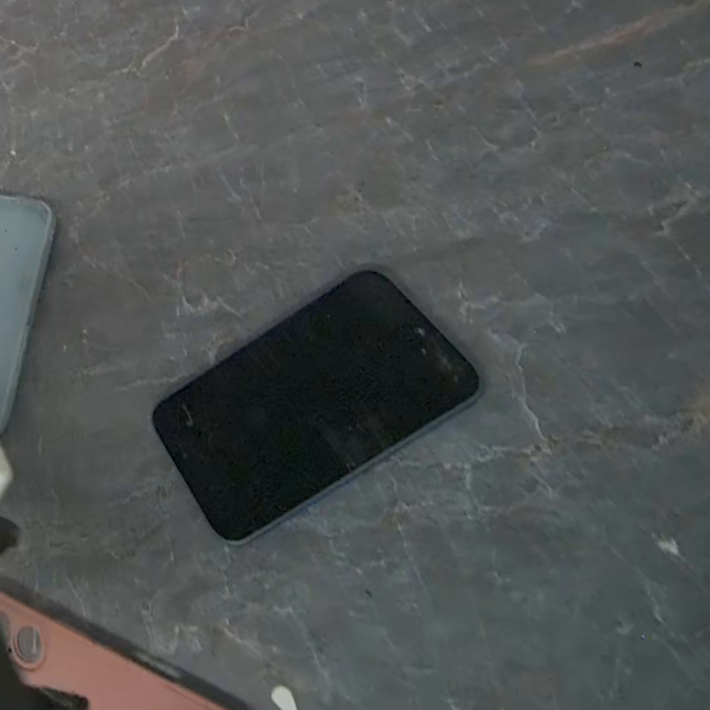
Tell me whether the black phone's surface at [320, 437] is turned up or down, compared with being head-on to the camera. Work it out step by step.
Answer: Normal (right, down, forward): x=-0.10, y=-0.29, z=-0.95
Result: up
